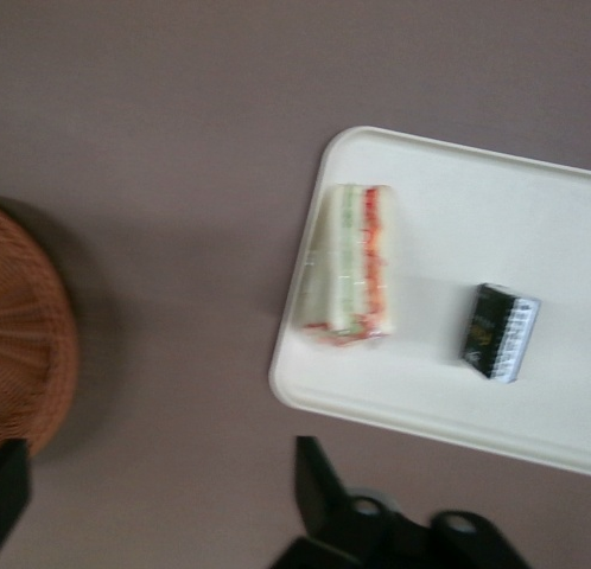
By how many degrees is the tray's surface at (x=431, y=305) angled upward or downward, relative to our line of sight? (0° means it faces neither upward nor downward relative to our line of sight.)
Down by 14 degrees

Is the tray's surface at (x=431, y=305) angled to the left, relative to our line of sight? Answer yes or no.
No

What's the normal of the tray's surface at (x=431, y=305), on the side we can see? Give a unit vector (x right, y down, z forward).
(0.07, 0.19, -0.98)

